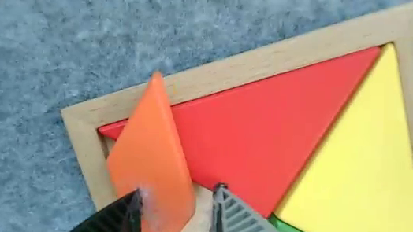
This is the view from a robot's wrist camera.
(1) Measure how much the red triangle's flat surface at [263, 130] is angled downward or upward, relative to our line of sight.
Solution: Down by 13 degrees
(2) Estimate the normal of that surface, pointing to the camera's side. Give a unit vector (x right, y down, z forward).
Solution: [0.06, 0.17, -0.98]
